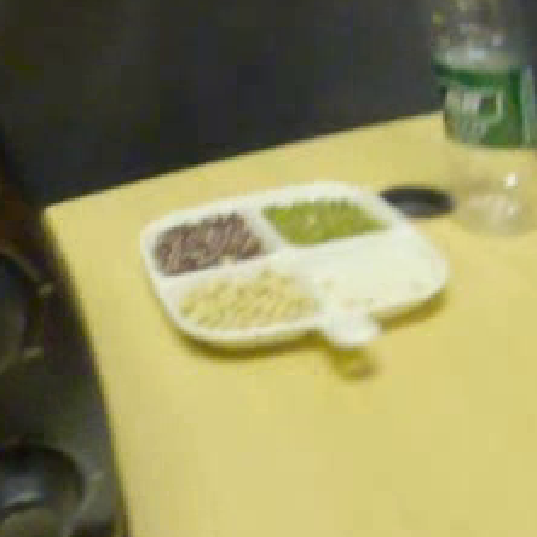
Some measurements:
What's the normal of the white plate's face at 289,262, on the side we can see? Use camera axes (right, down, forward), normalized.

[-0.07, -0.82, -0.57]

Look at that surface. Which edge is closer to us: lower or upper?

Lower.

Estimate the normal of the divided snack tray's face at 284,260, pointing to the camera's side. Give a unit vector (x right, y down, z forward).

[-0.07, -0.82, -0.57]

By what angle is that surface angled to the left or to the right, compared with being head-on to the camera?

6 degrees left.

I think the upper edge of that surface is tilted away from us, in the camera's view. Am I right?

Yes.

